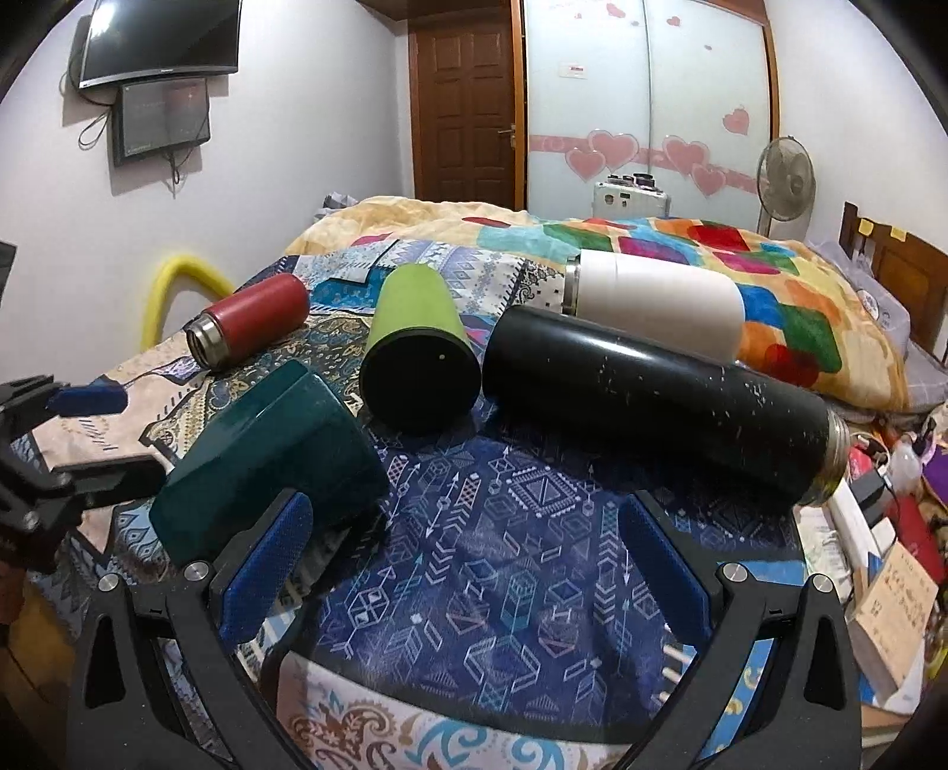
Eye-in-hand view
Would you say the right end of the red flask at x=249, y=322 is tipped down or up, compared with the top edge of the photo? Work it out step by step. Ends: right x=307, y=290; left x=193, y=357
Result: Up
